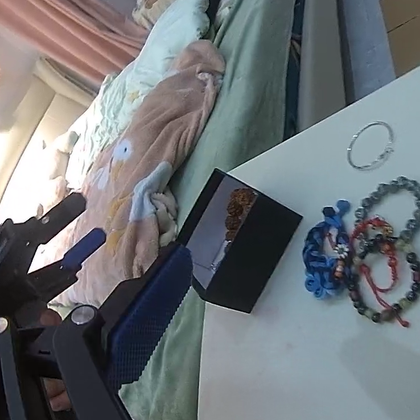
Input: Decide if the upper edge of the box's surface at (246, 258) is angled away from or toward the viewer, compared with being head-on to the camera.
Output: Toward.
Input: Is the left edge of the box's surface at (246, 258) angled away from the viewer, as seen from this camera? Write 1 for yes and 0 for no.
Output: 0
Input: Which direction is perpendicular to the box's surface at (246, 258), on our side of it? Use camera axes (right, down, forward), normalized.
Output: (0.38, 0.29, -0.88)
